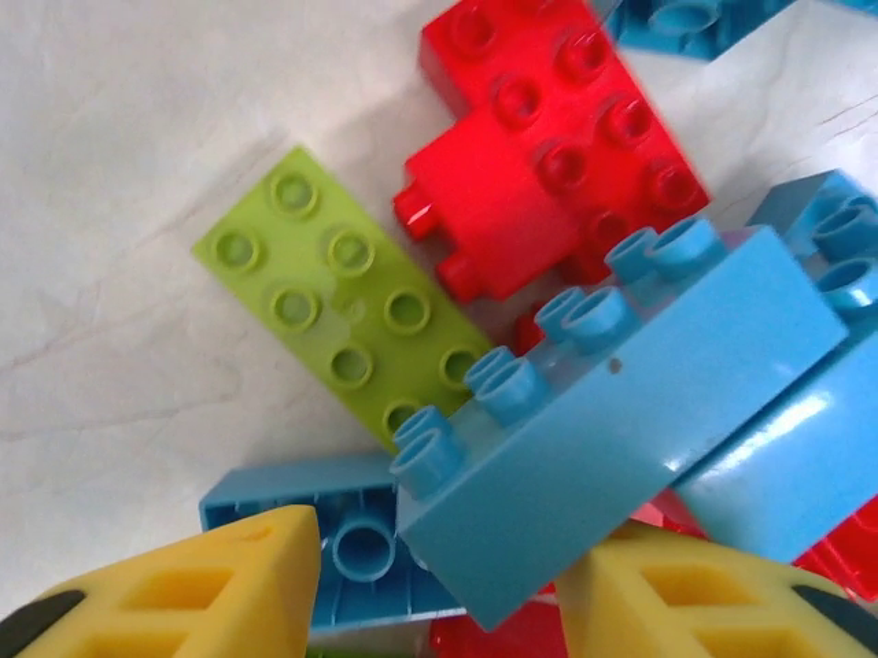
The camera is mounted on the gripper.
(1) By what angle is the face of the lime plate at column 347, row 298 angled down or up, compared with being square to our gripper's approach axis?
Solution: up by 21°
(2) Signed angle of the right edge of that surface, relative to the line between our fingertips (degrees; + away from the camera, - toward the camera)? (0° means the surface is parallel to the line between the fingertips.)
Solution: 2
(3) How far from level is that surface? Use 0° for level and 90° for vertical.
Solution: 1°
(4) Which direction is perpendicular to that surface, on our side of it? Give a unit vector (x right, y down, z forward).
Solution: (0.04, 0.08, -1.00)
